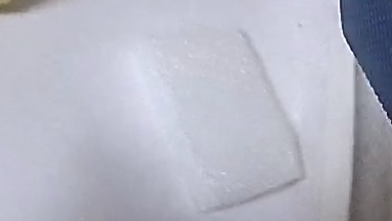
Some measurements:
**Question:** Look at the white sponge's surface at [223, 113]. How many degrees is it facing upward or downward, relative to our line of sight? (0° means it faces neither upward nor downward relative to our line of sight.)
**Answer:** 25 deg upward.

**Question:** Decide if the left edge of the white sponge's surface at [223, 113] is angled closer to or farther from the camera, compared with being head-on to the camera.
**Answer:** Closer to the camera.

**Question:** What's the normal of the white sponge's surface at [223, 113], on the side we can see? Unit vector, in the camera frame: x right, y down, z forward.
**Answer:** x=0.39, y=-0.39, z=-0.84

